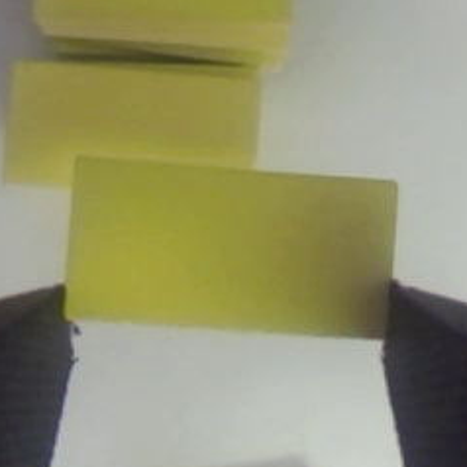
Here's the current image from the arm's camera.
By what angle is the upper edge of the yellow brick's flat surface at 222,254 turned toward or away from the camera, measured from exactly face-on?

4 deg toward.

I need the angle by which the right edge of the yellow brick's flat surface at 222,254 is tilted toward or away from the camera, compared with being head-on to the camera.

2 deg away.

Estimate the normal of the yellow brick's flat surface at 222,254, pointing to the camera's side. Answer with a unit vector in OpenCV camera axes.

[0.05, 0.05, -1.00]

